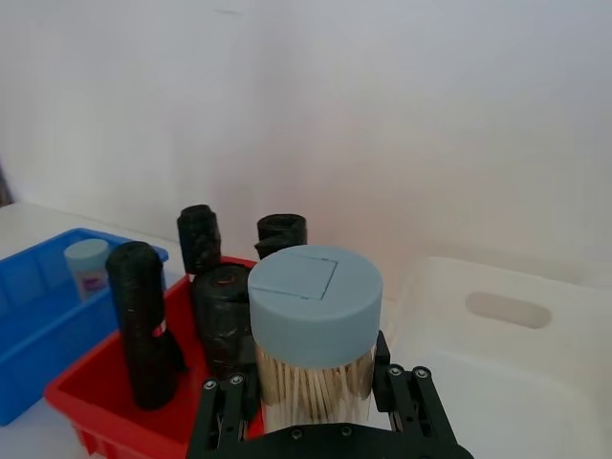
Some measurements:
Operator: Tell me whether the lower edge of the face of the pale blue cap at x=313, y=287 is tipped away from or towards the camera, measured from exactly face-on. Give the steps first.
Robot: Normal (right, down, forward): (-0.02, -0.88, -0.48)
Result: towards
